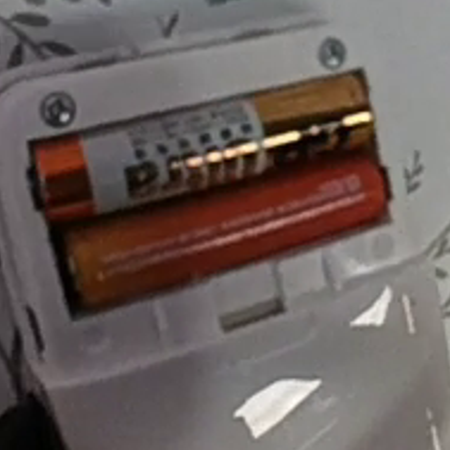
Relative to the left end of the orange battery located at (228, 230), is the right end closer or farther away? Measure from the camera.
Farther away

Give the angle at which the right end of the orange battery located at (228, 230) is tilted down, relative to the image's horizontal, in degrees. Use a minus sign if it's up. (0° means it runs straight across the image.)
-16

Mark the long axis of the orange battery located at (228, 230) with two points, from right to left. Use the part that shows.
(386, 182) and (69, 274)

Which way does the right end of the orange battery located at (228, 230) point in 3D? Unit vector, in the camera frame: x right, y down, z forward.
[0.91, -0.27, 0.31]

